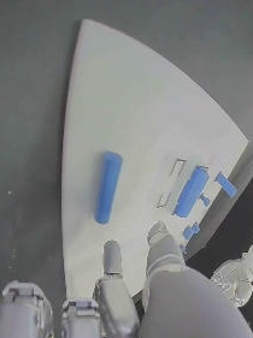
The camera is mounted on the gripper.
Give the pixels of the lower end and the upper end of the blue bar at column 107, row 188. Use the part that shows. column 100, row 224 and column 114, row 153
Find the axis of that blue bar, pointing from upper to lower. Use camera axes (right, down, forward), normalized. (-0.28, 0.88, 0.38)
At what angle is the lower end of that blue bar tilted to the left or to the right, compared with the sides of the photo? Left by 11 deg.
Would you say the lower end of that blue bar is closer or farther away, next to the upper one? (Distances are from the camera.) Farther away.
